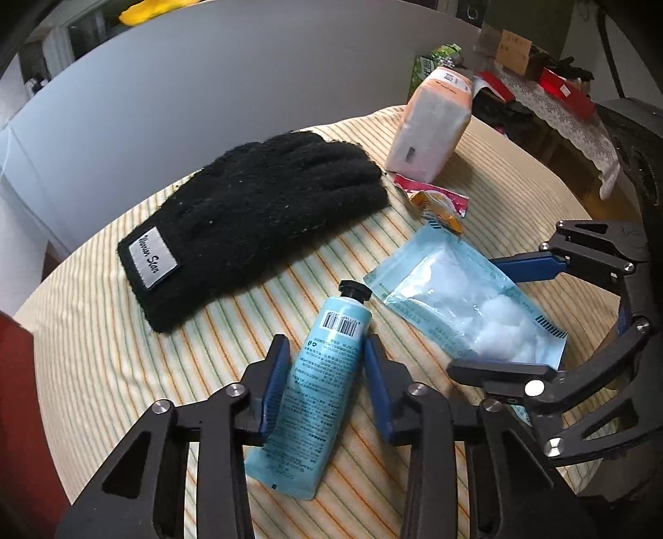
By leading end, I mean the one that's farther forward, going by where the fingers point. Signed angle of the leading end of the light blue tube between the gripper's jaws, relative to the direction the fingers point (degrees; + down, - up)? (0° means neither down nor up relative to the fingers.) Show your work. Ends: upper [357, 282]; lower [278, 493]
Axis, lower to upper (right, down, forward): (0.32, -0.85, 0.42)
Fingers: (-0.03, -0.24, 0.97)
Result: -50
